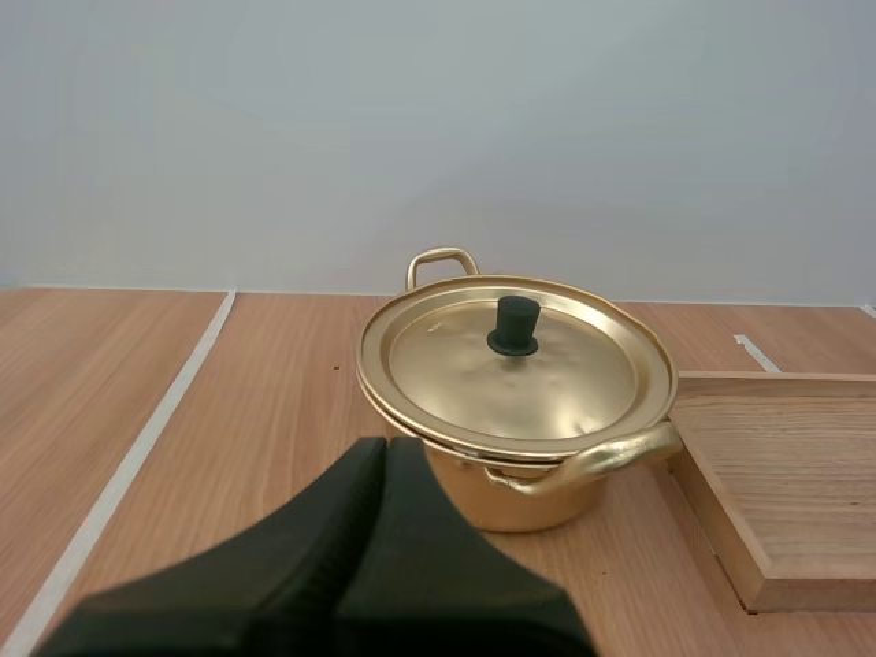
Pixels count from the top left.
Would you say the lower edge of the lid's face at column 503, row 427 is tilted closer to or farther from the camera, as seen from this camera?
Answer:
Closer
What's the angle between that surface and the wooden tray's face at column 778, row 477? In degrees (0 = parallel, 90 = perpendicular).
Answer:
1°
